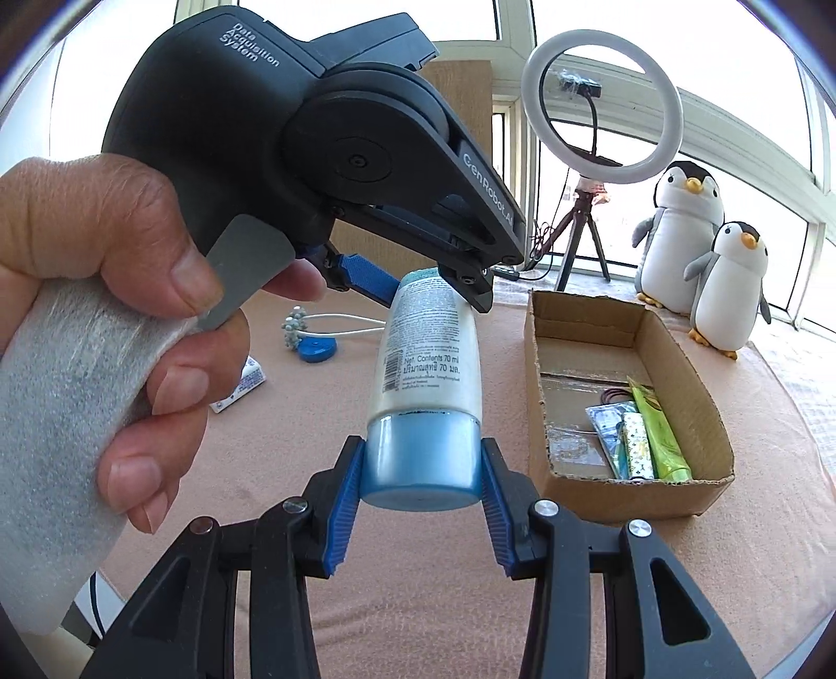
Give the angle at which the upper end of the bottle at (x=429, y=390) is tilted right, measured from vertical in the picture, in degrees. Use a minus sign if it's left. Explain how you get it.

Ends: upper (x=435, y=268); lower (x=421, y=512)
Result: 3

